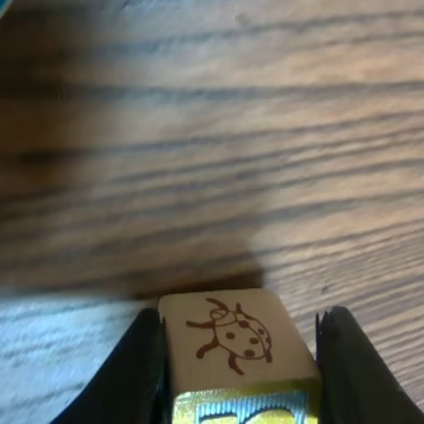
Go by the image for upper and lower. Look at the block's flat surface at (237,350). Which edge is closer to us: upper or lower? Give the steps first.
Normal (right, down, forward): (0.03, -0.94, -0.33)
Result: lower
